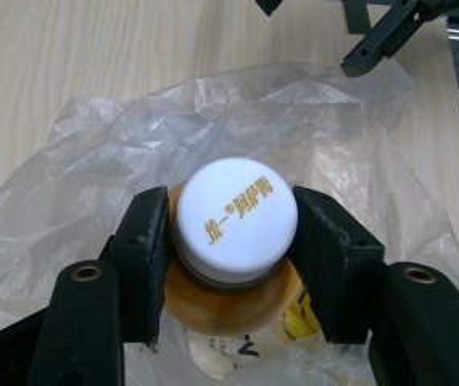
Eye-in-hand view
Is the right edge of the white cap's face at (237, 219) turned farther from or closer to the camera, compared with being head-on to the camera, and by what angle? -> farther from the camera by 7 degrees
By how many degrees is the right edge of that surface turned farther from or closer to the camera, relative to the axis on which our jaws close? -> farther from the camera by 1 degree
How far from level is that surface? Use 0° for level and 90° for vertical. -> 0 degrees
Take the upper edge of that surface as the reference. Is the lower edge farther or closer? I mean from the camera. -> closer
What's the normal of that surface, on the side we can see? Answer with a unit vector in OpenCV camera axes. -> (0.10, -0.34, -0.93)
